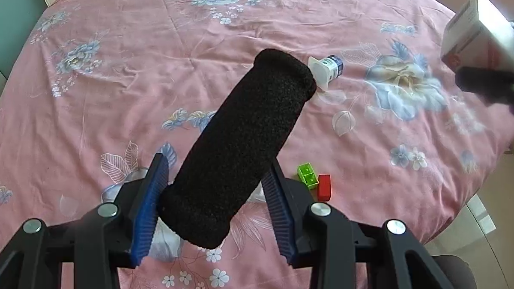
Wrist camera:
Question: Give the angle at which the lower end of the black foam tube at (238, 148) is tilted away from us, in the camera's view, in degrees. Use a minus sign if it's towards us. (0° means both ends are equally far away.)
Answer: -9

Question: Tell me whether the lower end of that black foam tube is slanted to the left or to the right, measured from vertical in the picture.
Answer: Left

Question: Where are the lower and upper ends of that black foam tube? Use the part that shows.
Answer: (179, 235) and (292, 56)

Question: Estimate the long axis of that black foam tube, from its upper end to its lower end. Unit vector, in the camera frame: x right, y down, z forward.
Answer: (-0.51, 0.84, -0.18)

